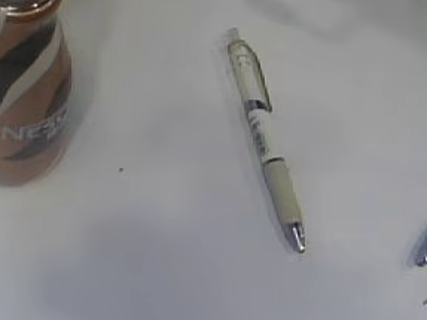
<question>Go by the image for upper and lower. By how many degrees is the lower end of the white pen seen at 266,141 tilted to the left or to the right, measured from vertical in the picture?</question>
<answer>16° right</answer>
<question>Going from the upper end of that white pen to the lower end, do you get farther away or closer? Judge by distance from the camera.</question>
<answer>closer</answer>
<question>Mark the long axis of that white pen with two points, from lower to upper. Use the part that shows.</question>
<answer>298,253 and 234,28</answer>
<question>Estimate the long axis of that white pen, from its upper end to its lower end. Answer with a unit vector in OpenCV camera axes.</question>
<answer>[0.22, 0.87, -0.44]</answer>
